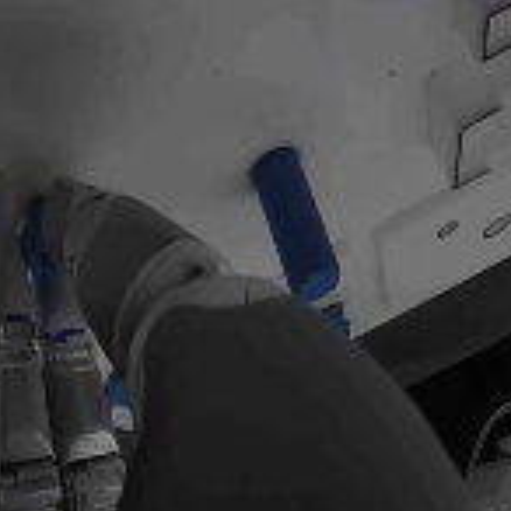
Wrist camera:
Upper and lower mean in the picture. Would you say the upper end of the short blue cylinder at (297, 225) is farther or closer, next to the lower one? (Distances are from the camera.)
farther

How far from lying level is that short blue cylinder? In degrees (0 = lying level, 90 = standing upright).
87 deg

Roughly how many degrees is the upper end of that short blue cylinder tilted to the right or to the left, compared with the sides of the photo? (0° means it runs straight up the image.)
to the left by 20 deg

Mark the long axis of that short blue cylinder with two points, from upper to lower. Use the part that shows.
(269, 153) and (322, 297)

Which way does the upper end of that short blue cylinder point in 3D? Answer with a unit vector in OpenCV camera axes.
x=-0.35, y=-0.85, z=0.39

